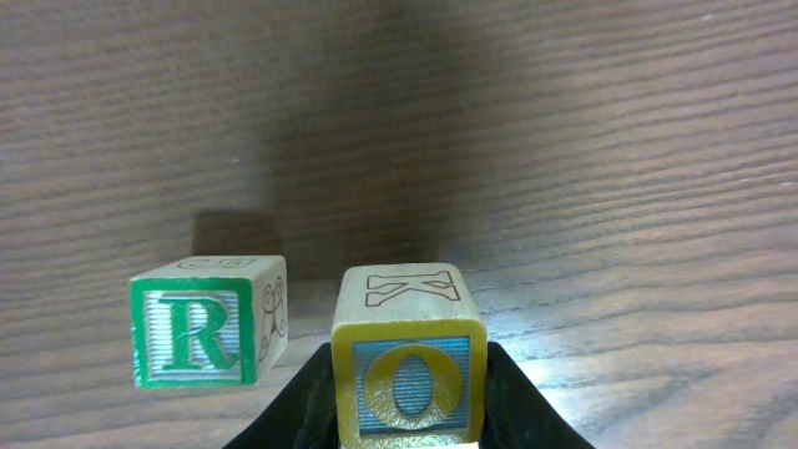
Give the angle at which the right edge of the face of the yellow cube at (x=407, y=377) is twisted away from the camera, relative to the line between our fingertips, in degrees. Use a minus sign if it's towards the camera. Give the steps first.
Normal (right, down, forward): (0.04, 0.20, -0.98)
Line between the fingertips: (1.00, 0.01, 0.00)
Result: 3
